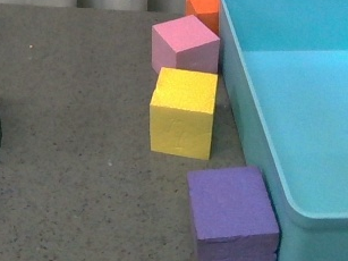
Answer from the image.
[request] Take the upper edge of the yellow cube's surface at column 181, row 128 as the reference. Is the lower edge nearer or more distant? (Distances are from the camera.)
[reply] more distant
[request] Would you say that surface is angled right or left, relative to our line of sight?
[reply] left
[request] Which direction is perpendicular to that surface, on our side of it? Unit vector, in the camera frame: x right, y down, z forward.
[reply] x=-0.18, y=0.71, z=-0.68
